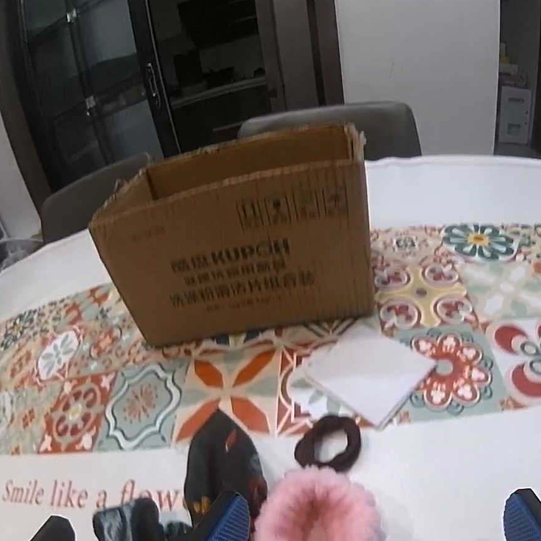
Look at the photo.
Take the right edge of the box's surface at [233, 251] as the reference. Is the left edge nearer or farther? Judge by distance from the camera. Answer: Farther.
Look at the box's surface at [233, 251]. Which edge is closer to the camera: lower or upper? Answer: The upper edge.
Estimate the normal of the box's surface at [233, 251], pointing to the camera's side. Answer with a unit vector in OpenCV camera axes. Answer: x=-0.10, y=0.57, z=-0.82
